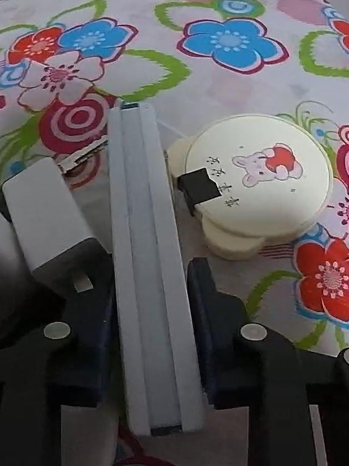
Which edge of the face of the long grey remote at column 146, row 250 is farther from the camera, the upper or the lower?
the upper edge
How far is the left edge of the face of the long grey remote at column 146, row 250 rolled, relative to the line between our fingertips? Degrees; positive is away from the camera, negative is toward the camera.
4
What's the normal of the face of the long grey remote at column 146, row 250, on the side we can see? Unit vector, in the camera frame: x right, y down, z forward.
[-0.01, -0.49, -0.87]
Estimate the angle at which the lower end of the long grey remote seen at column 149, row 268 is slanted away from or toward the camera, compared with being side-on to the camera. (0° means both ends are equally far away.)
31° toward the camera
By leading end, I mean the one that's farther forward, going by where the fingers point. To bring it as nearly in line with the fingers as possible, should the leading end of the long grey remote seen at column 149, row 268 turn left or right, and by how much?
turn it 7° right
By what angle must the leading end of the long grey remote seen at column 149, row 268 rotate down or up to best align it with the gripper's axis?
turn it 37° down
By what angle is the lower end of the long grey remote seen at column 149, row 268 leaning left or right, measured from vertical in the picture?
6° right
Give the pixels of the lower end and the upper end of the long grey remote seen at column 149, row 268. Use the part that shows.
column 168, row 434 and column 133, row 100
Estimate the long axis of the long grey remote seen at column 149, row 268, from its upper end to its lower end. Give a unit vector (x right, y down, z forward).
[0.13, 0.86, -0.49]
